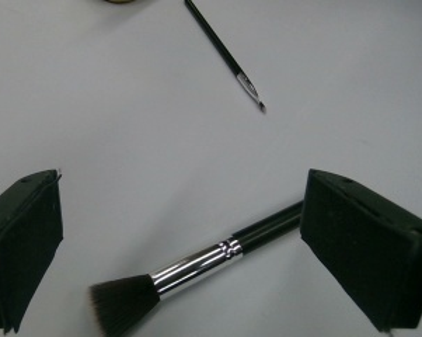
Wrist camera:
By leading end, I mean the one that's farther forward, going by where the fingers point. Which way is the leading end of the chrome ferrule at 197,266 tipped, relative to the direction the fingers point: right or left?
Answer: Right
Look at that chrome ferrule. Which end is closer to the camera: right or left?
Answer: The left end
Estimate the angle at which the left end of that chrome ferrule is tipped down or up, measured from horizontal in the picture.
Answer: 26 deg down
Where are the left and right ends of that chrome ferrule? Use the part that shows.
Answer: 154,287 and 240,245
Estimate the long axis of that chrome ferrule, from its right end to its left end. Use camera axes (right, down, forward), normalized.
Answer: (-0.84, 0.35, -0.41)
